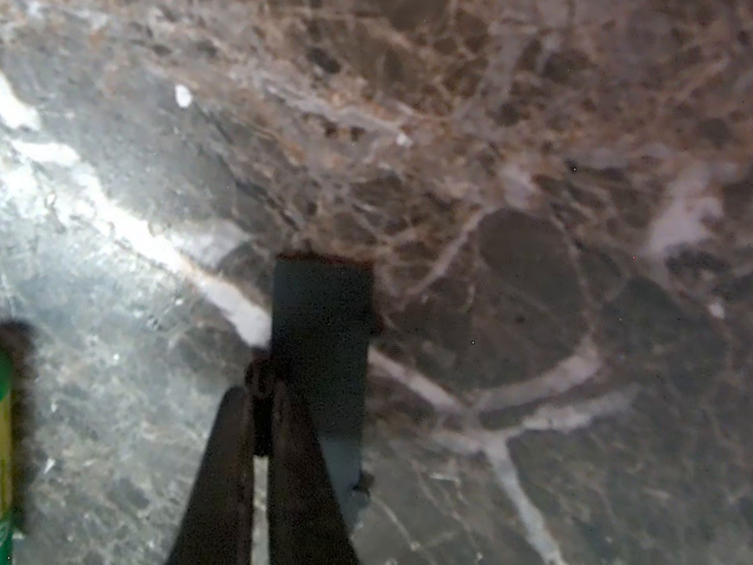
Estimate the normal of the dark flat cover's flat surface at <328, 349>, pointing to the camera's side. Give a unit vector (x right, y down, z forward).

x=0.12, y=0.49, z=-0.86

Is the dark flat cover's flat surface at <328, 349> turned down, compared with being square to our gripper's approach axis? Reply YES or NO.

NO

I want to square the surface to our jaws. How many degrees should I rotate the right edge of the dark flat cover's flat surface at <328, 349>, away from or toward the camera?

turn it 4 degrees away from the camera

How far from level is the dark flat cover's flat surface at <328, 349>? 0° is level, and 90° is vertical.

3 degrees

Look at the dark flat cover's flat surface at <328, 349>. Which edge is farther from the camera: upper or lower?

the lower edge

